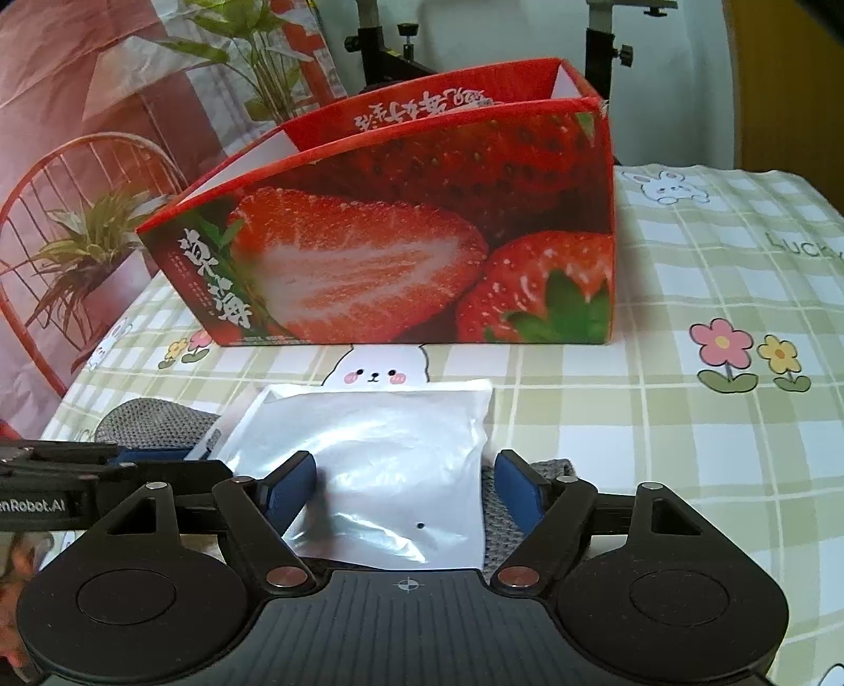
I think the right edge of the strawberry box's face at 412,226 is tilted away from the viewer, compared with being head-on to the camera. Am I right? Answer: no
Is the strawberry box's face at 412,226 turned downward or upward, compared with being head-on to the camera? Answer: downward
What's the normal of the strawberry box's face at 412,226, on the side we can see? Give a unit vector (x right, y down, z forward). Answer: x=-0.26, y=0.72, z=-0.64
